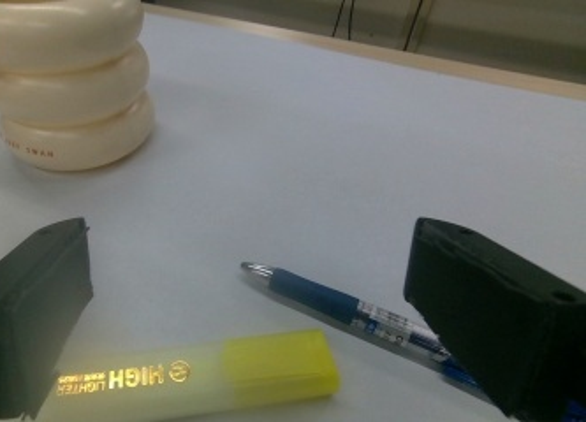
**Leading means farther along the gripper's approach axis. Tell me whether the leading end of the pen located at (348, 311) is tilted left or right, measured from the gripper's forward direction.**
Left.

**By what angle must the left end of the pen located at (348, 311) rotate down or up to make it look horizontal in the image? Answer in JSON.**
{"turn": "down", "degrees": 24}

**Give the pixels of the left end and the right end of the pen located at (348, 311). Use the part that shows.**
(242, 264) and (483, 371)

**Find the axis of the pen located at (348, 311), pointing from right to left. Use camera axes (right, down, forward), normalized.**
[-0.92, -0.35, 0.16]

